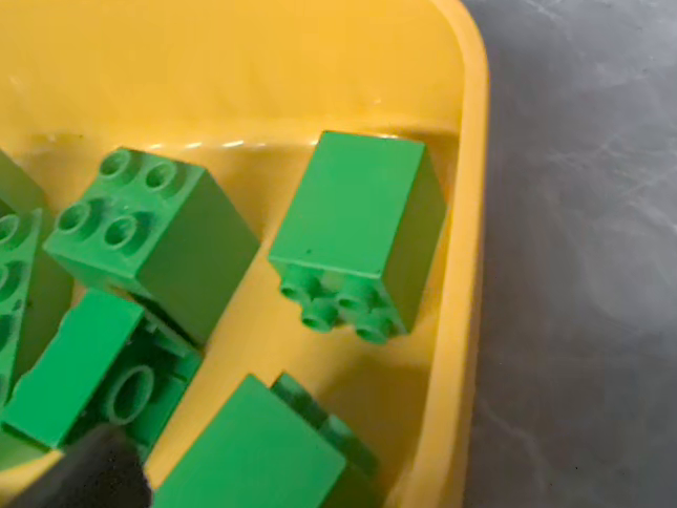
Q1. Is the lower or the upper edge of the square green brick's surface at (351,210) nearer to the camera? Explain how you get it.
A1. Normal (right, down, forward): x=-0.32, y=-0.49, z=-0.81
Result: Lower

